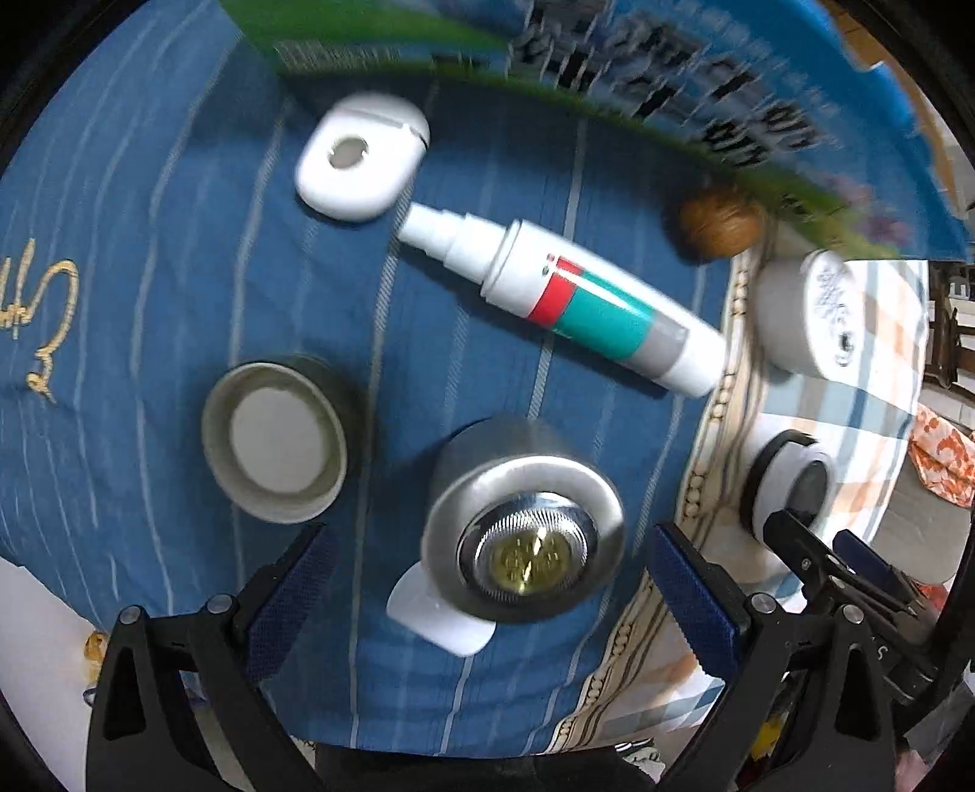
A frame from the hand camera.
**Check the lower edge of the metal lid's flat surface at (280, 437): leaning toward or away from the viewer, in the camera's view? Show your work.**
Normal (right, down, forward): [0.11, 0.18, -0.98]
Result: Away from the viewer

